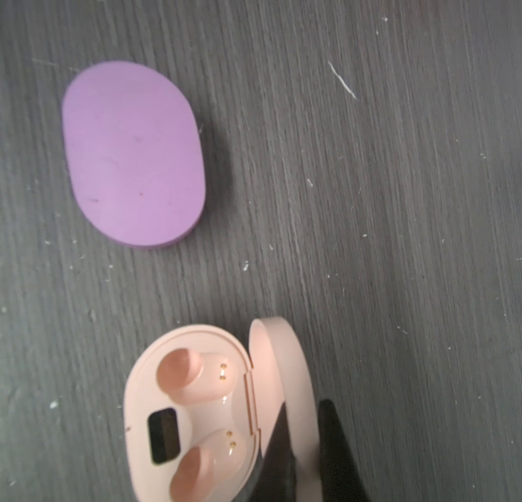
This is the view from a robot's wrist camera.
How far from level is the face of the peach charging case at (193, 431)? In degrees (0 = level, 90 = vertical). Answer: 1°
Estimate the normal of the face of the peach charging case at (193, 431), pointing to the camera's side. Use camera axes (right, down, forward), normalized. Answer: x=0.26, y=-0.09, z=-0.96
